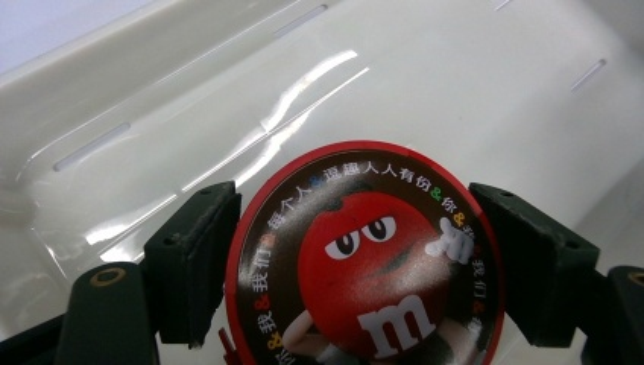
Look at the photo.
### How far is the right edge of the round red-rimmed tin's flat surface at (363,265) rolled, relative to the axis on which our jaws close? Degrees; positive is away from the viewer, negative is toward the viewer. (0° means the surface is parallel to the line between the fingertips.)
6

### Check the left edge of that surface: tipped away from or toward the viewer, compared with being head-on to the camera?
Toward.

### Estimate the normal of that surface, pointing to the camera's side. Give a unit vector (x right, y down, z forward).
(0.10, -0.20, -0.97)

